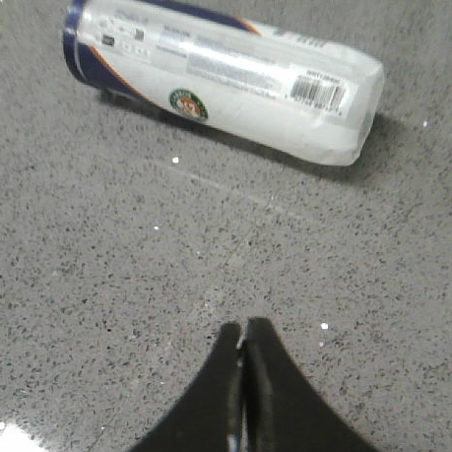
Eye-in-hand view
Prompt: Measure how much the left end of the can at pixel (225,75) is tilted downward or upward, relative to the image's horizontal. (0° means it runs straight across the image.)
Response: 16° upward

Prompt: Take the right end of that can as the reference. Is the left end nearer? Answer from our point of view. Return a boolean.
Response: false

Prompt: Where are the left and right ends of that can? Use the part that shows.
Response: (63,28) and (374,117)

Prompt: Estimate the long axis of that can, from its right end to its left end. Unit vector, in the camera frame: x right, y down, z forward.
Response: (-0.91, -0.33, 0.26)

